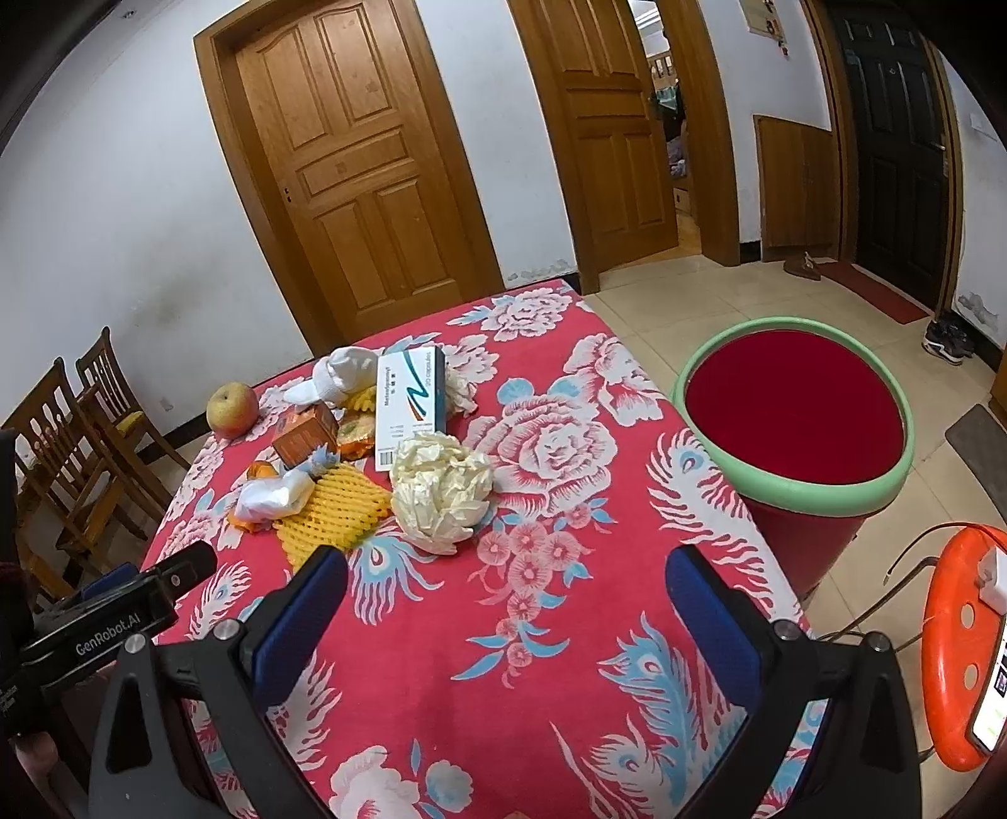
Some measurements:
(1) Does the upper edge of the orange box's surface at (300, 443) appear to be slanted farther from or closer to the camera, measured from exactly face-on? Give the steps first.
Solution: Normal (right, down, forward): [0.33, 0.32, -0.89]
Result: Closer
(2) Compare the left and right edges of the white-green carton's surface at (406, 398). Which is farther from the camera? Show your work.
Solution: Normal (right, down, forward): [-0.25, -0.23, -0.94]
Result: Left
